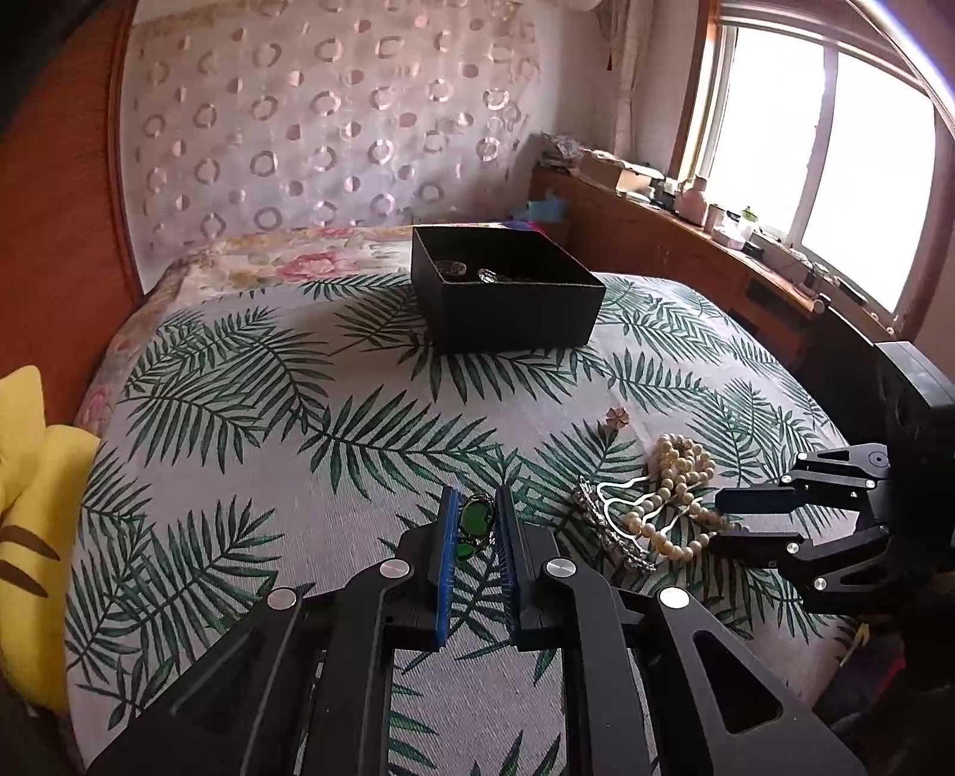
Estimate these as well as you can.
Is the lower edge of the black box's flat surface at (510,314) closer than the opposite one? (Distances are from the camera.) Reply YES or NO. NO
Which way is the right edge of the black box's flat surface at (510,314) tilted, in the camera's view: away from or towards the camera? away
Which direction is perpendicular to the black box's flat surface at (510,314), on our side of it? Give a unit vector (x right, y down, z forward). x=0.29, y=0.67, z=-0.68
